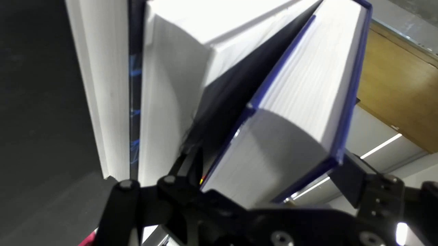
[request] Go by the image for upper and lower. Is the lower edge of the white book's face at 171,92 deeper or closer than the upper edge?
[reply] Deeper
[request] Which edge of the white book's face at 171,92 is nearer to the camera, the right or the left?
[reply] Right
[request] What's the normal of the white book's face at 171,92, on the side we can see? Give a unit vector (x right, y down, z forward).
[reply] [-0.58, 0.52, -0.62]
